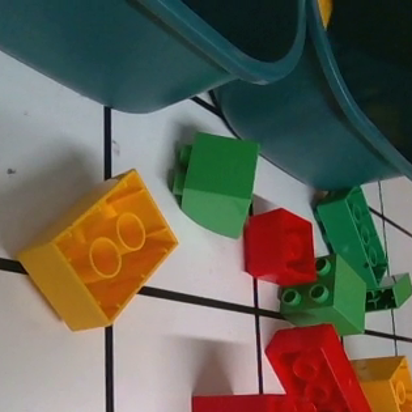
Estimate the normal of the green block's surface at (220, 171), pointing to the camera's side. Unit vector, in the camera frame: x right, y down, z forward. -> x=0.05, y=-0.56, z=-0.82
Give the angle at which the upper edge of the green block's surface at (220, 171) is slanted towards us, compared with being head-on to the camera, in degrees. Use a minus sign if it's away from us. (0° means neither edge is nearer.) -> -38
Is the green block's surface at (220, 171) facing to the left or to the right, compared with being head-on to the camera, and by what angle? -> right by 5 degrees
